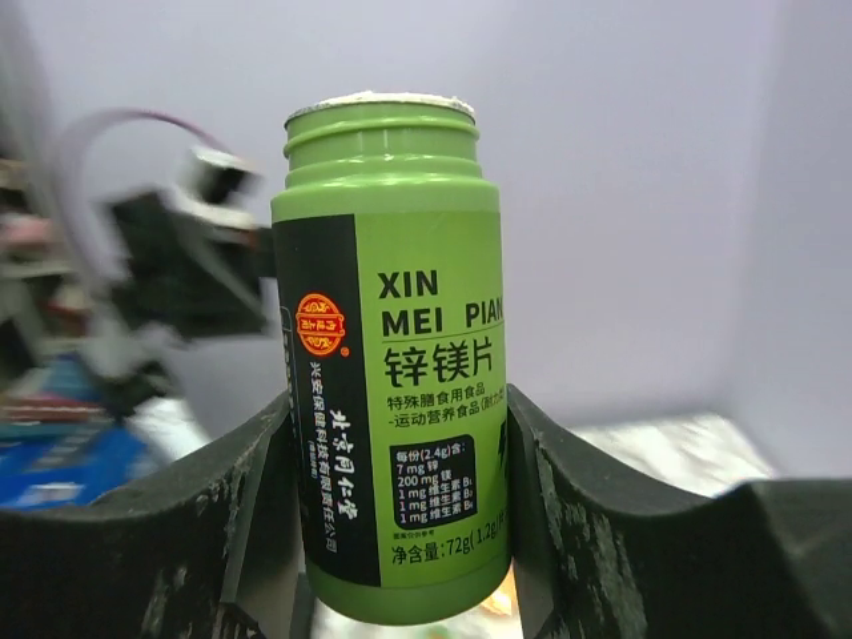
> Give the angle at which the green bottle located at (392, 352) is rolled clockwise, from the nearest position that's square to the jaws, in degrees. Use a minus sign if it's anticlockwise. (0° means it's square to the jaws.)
-7
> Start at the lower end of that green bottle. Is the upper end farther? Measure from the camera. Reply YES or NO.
NO
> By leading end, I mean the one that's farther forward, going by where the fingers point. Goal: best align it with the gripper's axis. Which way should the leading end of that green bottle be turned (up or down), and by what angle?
Turn it 47° down
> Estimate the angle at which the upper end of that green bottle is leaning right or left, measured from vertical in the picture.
6° left
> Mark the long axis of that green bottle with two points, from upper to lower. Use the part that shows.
(365, 93) and (421, 623)
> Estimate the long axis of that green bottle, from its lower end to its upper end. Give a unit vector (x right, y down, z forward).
x=-0.10, y=-0.99, z=-0.12
